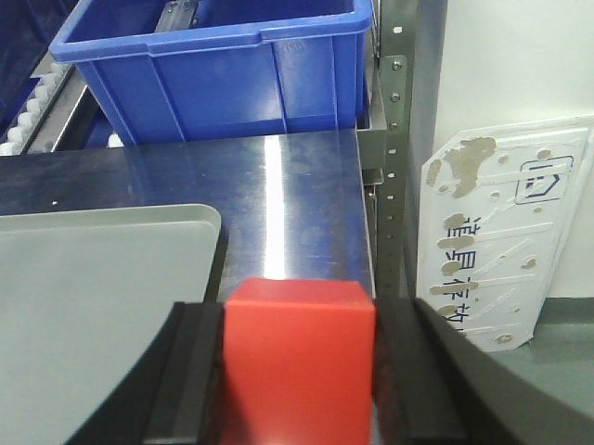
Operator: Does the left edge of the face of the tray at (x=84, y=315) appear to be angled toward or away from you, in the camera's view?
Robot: away from me
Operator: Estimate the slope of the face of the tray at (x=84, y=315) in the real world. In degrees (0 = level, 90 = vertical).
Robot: 2 degrees
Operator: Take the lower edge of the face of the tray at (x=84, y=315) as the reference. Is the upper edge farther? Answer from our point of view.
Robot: yes
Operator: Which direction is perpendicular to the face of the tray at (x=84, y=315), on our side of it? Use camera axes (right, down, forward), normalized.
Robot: [-0.15, -0.70, -0.70]
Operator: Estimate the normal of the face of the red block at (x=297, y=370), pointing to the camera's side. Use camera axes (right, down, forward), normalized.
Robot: [0.03, 0.13, -0.99]
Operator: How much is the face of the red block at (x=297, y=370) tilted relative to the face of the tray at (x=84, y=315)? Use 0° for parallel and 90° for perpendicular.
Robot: 53 degrees
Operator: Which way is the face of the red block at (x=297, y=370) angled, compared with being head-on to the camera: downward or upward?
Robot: downward
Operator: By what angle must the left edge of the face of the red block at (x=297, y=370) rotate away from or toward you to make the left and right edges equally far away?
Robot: turn it away from me by 2 degrees
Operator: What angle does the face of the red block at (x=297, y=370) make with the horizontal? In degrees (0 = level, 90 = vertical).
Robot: 55 degrees
